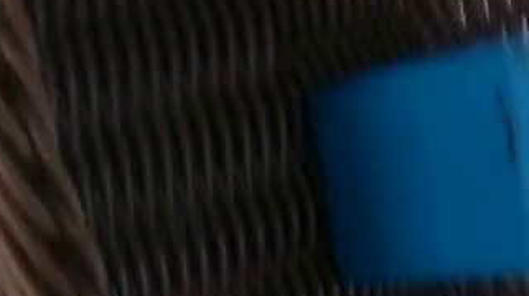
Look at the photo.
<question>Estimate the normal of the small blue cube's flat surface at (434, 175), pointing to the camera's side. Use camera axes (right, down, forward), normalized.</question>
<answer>x=-0.66, y=0.16, z=-0.73</answer>
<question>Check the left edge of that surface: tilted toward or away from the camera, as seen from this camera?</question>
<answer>Away from the camera</answer>
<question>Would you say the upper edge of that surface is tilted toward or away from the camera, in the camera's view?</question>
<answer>Toward the camera</answer>
